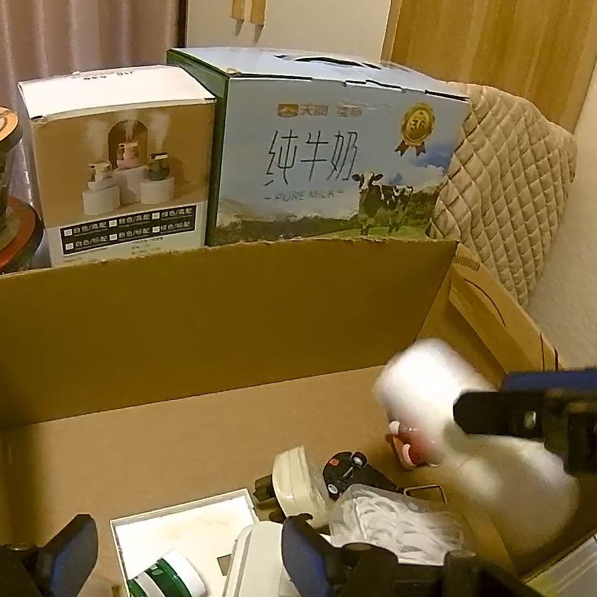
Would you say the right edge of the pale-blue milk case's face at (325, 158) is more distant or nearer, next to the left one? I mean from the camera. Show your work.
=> Normal (right, down, forward): (0.51, 0.61, -0.61)
Result: More distant
